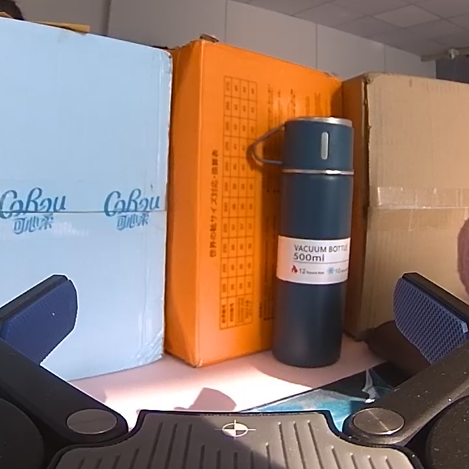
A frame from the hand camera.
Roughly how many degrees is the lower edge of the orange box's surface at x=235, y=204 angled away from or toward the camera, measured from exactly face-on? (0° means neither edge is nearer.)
away by 2°
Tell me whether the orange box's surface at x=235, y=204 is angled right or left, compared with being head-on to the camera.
right
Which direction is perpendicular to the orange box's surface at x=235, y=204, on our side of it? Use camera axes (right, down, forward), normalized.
x=0.64, y=0.08, z=-0.77
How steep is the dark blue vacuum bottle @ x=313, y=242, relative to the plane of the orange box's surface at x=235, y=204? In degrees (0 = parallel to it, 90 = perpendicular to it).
2°
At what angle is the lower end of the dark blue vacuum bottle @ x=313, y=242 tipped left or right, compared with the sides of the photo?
left by 4°
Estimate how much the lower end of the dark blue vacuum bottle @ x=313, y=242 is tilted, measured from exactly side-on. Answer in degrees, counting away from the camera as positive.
7
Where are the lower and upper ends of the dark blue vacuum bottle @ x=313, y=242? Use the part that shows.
x=303, y=366 and x=319, y=117
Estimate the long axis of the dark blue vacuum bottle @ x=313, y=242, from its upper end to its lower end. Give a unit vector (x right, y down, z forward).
x=-0.05, y=0.99, z=0.11
